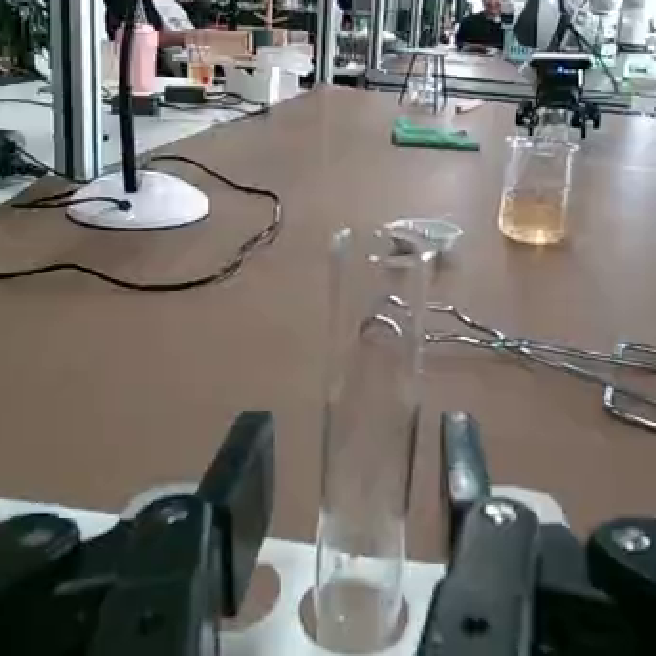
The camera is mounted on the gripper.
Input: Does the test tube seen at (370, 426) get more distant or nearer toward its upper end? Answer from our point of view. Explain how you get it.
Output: Ends: upper (384, 230); lower (353, 652)
Axis, lower to upper (right, down, forward): x=0.05, y=-0.94, z=-0.33
Result: Nearer
